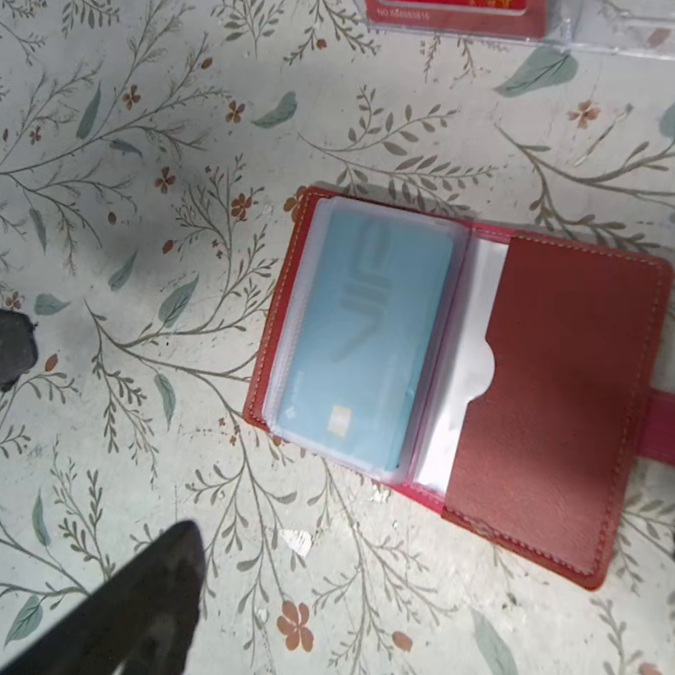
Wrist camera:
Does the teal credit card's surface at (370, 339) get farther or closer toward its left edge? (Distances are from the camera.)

Farther.

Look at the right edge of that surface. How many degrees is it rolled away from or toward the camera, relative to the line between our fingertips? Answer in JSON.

{"direction": "toward", "degrees": 17}

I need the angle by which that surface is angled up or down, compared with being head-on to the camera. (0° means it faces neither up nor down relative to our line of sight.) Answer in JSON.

{"direction": "up", "degrees": 2}

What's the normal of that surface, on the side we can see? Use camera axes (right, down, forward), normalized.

[-0.49, -0.04, -0.87]

